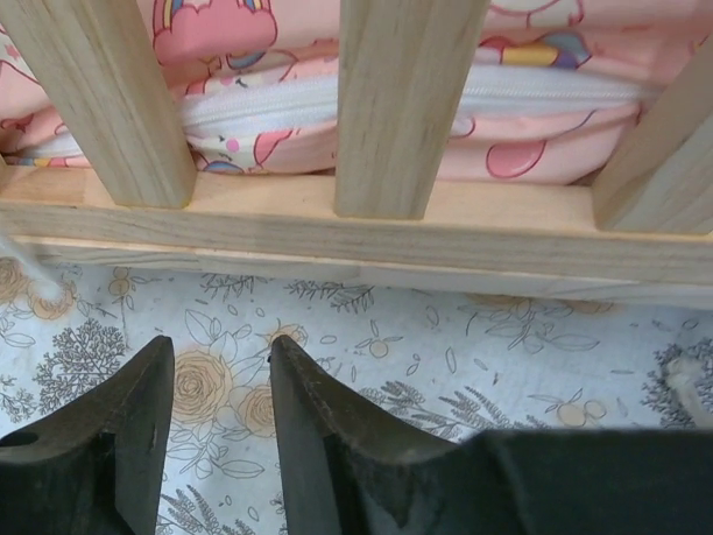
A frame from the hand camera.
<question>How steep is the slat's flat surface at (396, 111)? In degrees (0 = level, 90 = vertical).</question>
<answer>89°.</answer>
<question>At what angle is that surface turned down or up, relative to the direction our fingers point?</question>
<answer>Down by 14°.</answer>
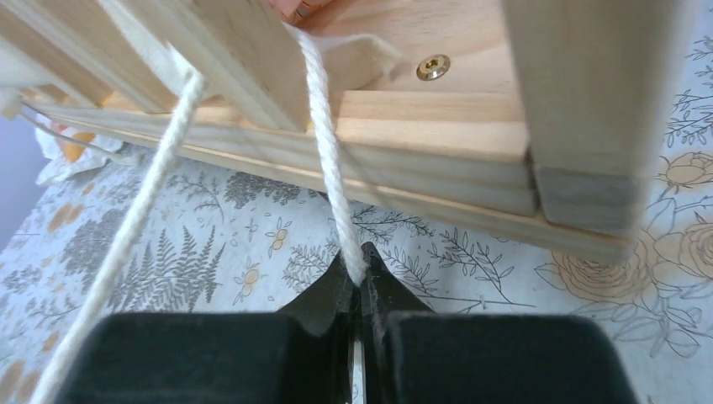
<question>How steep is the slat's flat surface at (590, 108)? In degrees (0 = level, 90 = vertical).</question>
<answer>89°.</answer>
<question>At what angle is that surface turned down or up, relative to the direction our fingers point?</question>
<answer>Down by 20°.</answer>
